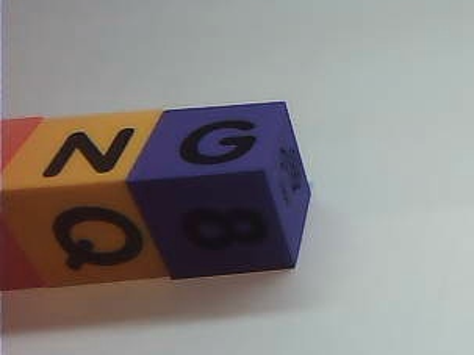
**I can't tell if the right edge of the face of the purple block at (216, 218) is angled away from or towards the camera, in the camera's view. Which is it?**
Towards the camera.

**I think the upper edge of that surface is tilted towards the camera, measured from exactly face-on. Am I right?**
Yep.

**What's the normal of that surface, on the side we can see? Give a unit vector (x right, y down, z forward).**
[-0.21, 0.58, -0.79]

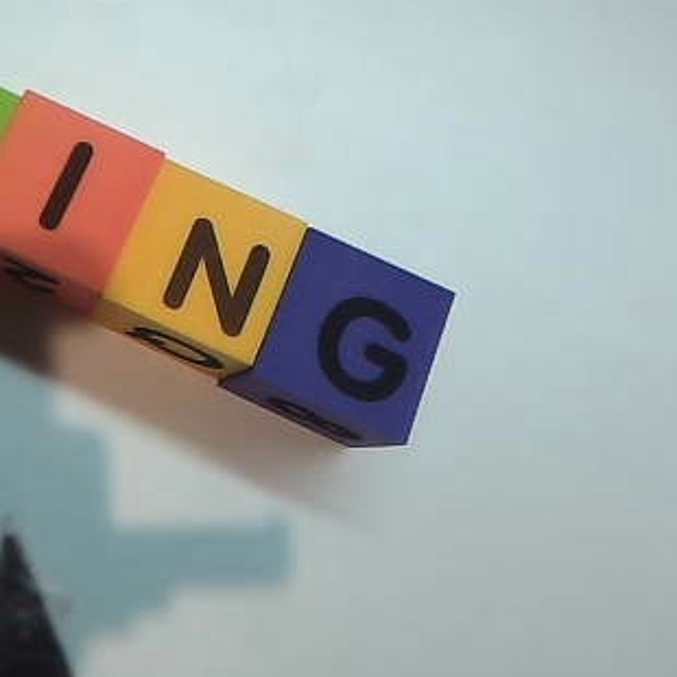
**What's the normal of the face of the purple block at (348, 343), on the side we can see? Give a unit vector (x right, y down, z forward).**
[0.32, -0.11, -0.94]

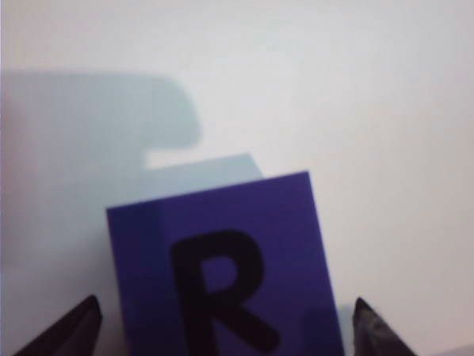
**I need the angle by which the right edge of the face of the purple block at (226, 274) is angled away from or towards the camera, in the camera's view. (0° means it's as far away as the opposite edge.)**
6° away from the camera.

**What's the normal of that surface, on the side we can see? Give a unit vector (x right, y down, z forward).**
[0.12, -0.05, -0.99]

